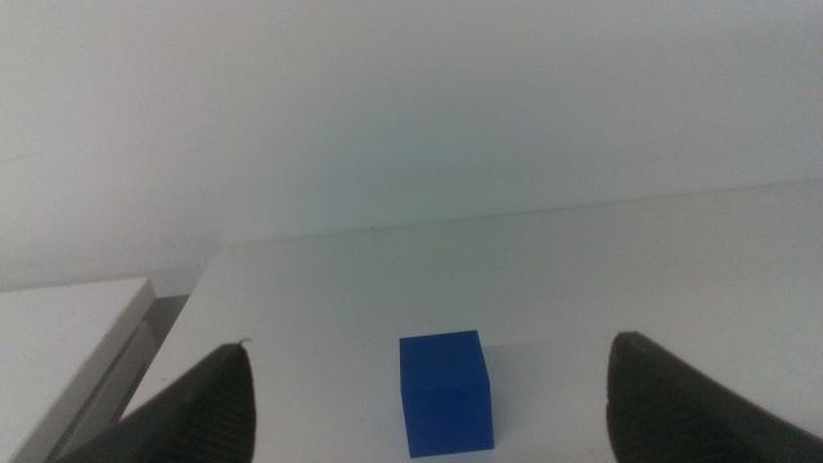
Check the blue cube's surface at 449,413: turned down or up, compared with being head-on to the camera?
down
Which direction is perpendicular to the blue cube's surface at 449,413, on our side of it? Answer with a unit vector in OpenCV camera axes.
x=0.03, y=0.52, z=-0.85
